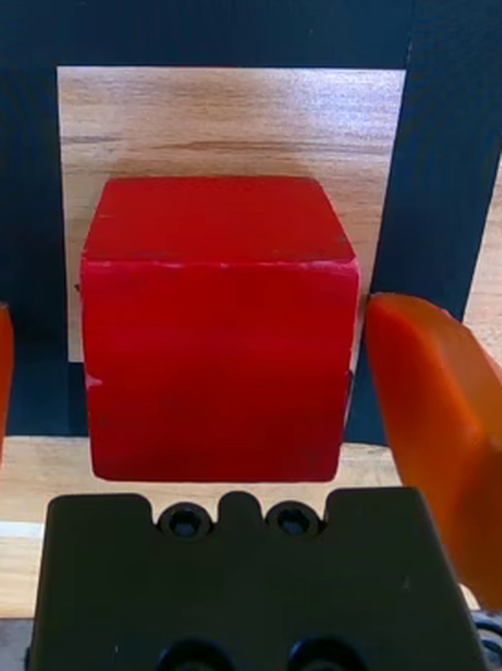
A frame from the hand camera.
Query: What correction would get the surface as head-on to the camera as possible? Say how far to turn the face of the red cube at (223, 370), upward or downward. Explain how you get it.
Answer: Normal (right, down, forward): x=0.08, y=0.51, z=-0.85
Result: turn it 34° up
